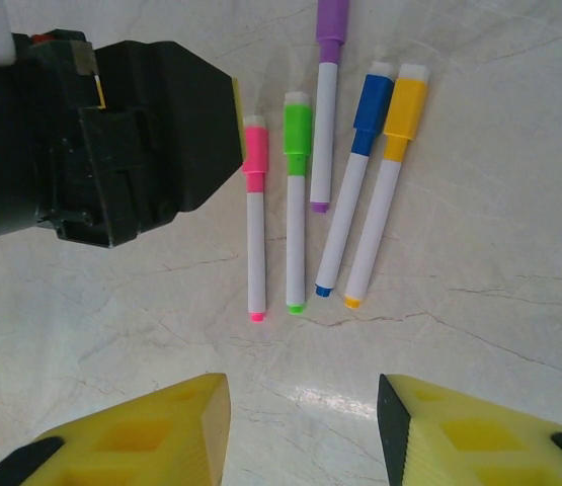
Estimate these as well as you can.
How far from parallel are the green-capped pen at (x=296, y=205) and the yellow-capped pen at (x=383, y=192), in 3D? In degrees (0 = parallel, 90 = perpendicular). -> 12 deg
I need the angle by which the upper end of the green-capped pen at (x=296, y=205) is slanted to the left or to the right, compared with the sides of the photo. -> 1 deg right
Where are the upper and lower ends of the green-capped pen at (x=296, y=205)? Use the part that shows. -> (x=298, y=92) and (x=294, y=313)
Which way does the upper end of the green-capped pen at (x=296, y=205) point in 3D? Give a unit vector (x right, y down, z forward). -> x=0.01, y=-0.98, z=-0.22
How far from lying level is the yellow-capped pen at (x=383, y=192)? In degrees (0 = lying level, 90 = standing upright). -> 3 deg
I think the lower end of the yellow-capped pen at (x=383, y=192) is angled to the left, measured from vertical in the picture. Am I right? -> yes
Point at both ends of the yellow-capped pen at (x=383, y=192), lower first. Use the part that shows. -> (x=351, y=308) and (x=418, y=65)
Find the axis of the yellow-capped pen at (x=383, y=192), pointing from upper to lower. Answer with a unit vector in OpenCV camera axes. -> x=-0.20, y=0.94, z=0.27
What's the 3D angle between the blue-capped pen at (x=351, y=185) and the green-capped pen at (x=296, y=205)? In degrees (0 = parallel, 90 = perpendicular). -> 13 deg
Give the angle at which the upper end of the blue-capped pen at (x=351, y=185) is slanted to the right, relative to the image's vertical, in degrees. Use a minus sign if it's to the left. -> 15
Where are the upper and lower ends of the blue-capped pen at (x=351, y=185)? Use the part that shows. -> (x=384, y=62) and (x=321, y=296)
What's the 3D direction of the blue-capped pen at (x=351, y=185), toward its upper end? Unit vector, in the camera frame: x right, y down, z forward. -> x=0.22, y=-0.93, z=-0.29
